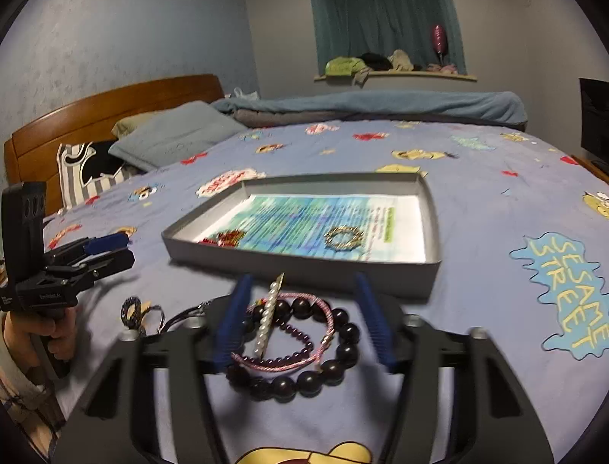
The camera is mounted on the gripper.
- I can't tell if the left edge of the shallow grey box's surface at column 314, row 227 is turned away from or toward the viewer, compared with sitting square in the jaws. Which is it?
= Away.
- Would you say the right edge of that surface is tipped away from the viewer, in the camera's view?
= No.
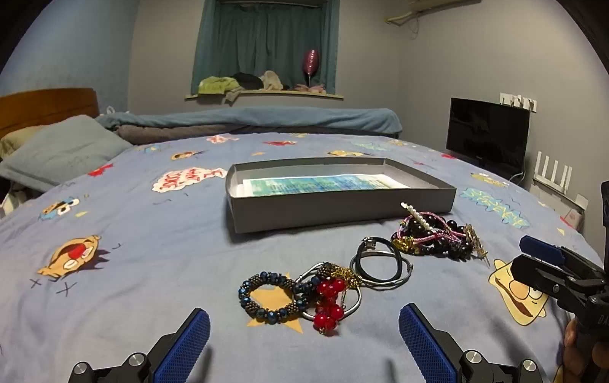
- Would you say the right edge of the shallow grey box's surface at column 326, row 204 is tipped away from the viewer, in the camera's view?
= Yes.
